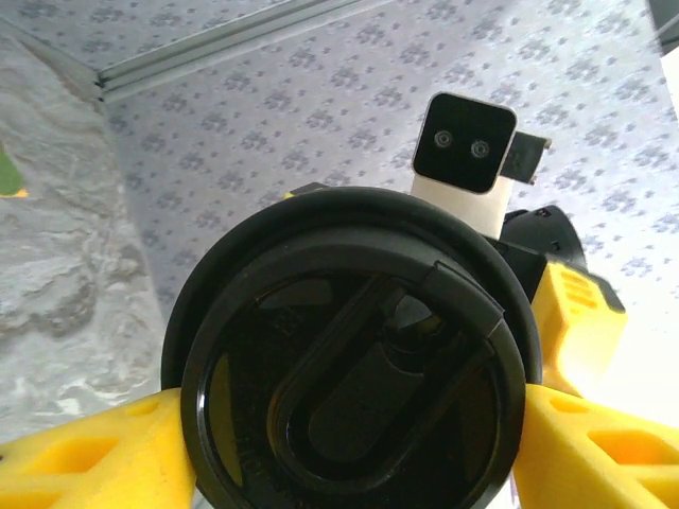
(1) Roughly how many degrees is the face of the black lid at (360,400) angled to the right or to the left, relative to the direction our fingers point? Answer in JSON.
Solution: {"direction": "left", "degrees": 2}
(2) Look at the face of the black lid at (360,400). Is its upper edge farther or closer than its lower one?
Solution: Closer
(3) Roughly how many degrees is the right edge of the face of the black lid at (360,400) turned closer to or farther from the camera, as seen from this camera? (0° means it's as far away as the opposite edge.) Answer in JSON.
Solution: {"direction": "closer", "degrees": 1}
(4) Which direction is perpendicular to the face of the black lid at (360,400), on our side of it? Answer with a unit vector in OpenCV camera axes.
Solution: x=-0.06, y=0.11, z=-0.99
